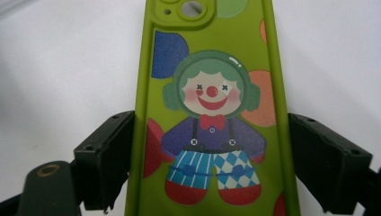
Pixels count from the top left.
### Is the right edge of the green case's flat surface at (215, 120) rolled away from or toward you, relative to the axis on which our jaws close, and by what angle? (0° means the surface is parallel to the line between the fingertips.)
toward me by 1 degree

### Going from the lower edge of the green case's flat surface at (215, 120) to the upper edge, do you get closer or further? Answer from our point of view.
further

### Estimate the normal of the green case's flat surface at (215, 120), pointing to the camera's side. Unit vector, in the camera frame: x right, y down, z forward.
[-0.02, -0.31, -0.95]

